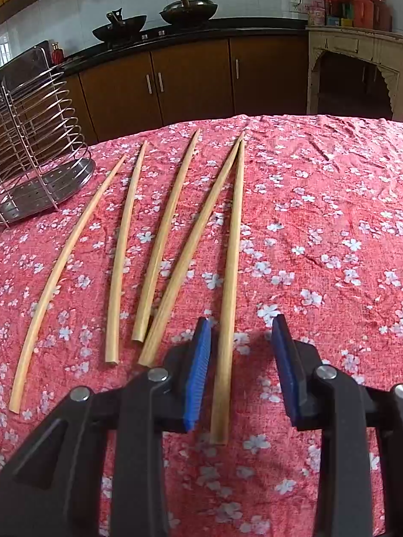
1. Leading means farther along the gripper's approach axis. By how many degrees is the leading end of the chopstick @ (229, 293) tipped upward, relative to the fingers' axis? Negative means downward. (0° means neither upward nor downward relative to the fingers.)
35
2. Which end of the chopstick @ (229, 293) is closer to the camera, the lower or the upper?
Lower.
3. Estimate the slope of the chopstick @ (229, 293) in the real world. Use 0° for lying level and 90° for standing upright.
0°.
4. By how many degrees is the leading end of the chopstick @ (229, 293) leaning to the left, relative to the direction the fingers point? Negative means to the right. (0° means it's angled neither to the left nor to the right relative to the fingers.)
-3
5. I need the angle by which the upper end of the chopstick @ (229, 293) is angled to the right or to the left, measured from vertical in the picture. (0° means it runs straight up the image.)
Right by 5°.
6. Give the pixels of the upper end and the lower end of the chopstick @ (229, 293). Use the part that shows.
(243, 140) and (219, 444)
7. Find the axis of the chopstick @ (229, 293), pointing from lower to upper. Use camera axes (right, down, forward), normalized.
x=0.14, y=-0.78, z=0.61
